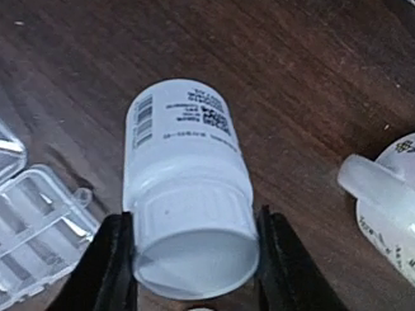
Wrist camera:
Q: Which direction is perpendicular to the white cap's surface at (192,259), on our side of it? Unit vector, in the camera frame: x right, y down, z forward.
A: x=0.16, y=0.53, z=-0.83
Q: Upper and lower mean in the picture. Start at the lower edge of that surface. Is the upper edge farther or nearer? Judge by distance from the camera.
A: nearer
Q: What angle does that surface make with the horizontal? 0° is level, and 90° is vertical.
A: 12°
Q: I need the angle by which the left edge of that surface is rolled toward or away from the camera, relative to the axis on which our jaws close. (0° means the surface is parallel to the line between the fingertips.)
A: toward by 7°
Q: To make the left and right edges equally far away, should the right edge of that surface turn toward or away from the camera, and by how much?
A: turn it toward the camera by 10°
